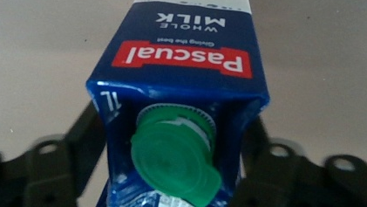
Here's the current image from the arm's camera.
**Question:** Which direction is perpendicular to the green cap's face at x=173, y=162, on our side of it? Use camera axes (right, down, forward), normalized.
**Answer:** [-0.27, 0.49, -0.83]

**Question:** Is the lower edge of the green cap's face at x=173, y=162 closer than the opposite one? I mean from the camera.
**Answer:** no

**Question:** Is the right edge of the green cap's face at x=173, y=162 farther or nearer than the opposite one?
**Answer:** nearer

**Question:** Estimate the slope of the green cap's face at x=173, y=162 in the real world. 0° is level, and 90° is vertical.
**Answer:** 13°

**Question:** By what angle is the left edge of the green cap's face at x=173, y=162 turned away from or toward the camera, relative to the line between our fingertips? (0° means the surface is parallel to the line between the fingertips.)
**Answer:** 14° away

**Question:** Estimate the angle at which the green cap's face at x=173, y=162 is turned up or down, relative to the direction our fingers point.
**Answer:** 9° down

